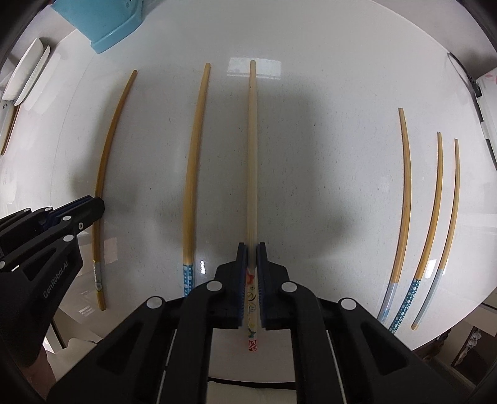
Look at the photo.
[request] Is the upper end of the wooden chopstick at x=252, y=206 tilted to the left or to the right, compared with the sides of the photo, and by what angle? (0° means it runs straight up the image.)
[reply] 0°
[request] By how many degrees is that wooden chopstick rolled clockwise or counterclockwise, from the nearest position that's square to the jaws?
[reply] 0°
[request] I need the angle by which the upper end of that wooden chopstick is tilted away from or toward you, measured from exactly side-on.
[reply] away by 2°
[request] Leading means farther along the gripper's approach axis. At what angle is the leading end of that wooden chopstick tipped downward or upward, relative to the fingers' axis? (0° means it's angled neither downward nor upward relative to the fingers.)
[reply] up by 73°
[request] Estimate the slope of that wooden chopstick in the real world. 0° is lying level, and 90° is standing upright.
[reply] 2°
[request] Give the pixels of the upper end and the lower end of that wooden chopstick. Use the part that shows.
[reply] x=252, y=60 and x=251, y=351
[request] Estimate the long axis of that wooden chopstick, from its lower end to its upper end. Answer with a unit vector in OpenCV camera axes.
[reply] [0.00, -1.00, 0.04]
